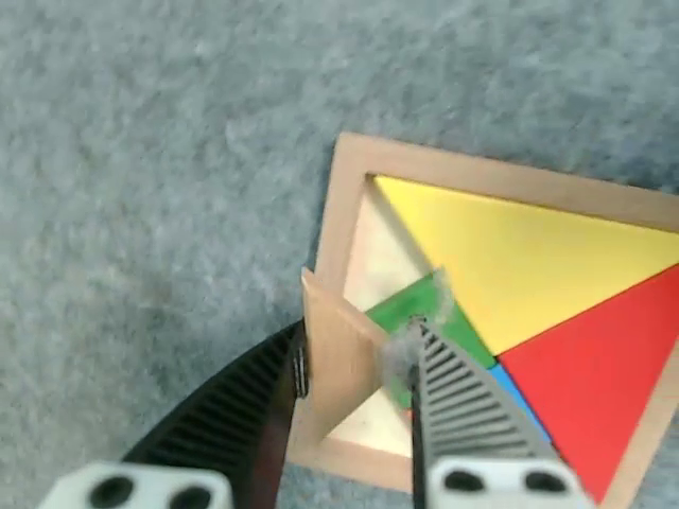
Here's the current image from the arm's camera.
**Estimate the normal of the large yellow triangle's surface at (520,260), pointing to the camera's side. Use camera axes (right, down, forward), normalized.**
(-0.16, 0.28, -0.95)

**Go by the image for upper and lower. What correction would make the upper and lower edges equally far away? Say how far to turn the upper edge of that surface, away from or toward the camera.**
turn it away from the camera by 17 degrees

